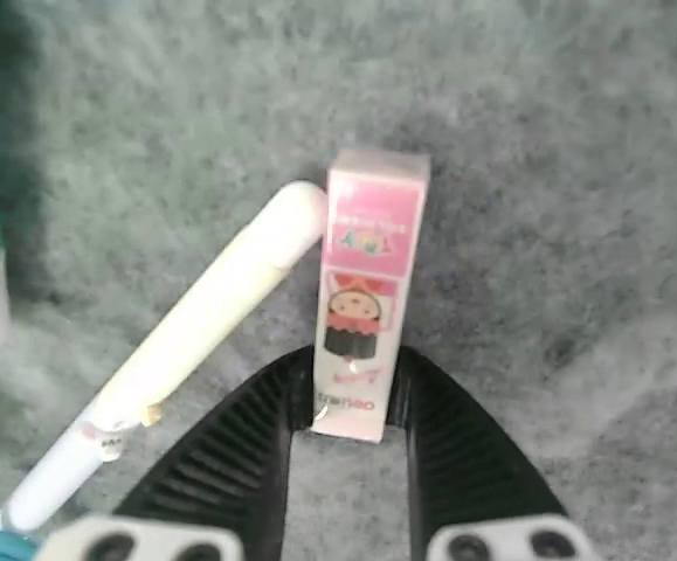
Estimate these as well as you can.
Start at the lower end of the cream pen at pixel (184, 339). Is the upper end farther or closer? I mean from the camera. closer
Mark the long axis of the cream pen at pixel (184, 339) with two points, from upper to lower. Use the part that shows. (323, 192) and (9, 525)
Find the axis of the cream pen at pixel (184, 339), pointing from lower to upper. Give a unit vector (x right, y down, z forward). [0.66, -0.63, -0.42]
